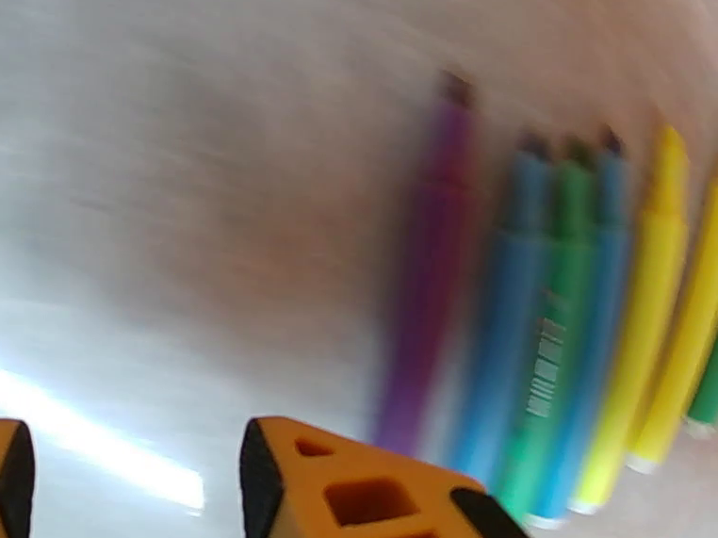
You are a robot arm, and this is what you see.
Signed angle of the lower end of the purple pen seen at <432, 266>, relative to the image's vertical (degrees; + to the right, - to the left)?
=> -9
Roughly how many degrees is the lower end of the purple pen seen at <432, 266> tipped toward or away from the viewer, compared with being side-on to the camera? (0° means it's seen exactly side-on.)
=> away by 3°
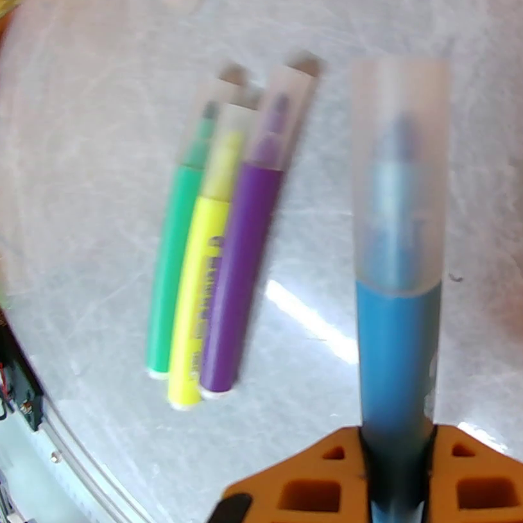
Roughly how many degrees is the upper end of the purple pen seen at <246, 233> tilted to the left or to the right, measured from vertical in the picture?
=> right by 14°
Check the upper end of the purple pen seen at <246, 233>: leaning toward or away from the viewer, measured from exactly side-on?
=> toward
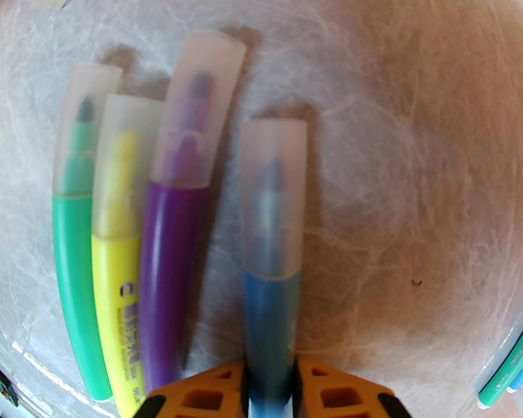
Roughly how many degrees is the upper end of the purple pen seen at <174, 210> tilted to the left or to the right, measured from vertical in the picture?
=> right by 10°
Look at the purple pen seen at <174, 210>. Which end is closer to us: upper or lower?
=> upper
